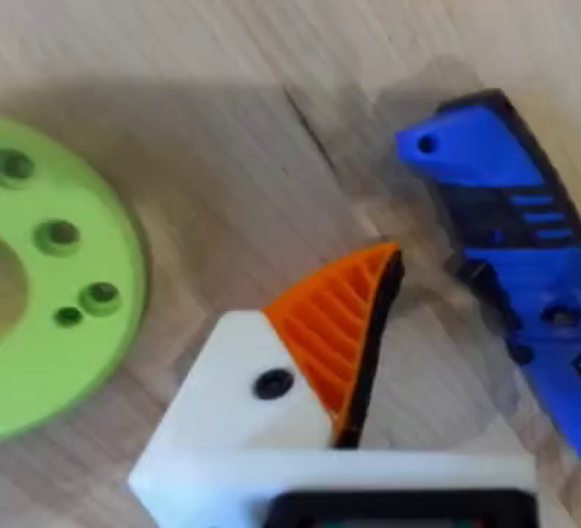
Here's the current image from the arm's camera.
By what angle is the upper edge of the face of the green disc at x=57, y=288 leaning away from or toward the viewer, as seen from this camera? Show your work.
Normal (right, down, forward): x=0.18, y=0.24, z=-0.95
Result: 16° toward the viewer
